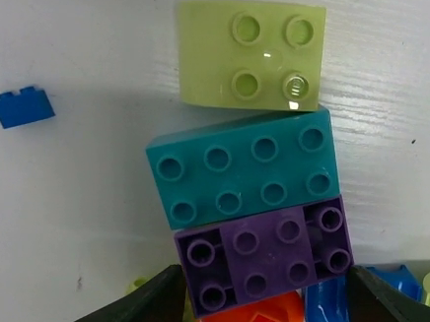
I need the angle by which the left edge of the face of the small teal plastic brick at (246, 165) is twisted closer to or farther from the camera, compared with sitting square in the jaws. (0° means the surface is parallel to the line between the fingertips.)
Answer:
3 deg closer
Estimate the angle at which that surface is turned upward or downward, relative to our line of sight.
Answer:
14 deg down
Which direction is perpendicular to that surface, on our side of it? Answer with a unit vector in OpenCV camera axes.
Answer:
x=-0.07, y=0.23, z=-0.97
